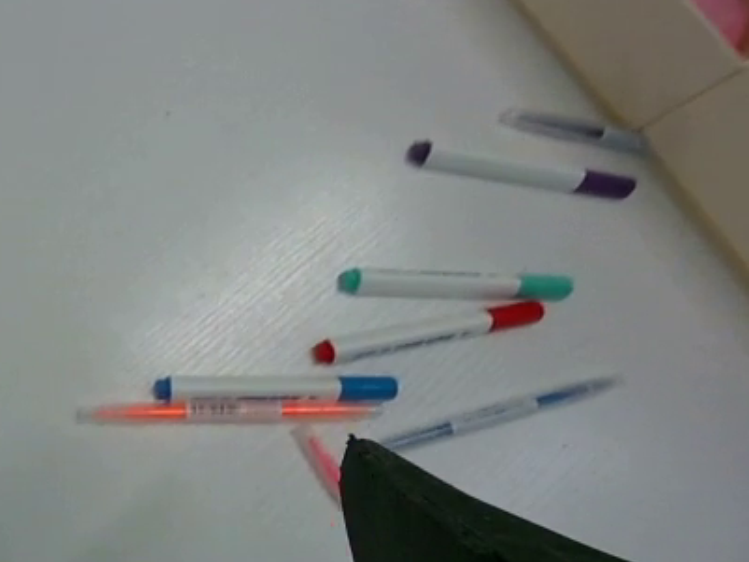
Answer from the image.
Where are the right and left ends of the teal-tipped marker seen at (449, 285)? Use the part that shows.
(572, 289) and (338, 281)
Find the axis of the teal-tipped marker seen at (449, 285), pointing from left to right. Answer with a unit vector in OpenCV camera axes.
[0.95, 0.05, 0.32]
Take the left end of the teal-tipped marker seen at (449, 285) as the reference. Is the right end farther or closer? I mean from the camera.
farther
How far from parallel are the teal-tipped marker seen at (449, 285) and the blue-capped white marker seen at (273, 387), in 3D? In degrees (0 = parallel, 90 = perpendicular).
1°
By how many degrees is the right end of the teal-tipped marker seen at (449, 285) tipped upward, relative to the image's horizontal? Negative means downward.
-2
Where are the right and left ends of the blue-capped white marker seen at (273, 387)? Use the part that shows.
(398, 389) and (154, 386)
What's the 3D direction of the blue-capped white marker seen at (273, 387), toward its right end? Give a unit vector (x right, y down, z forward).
[0.95, 0.03, 0.32]
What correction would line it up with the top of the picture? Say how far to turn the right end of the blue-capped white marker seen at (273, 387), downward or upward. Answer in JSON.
{"turn": "up", "degrees": 1}
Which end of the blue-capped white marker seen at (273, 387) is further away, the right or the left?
the right end
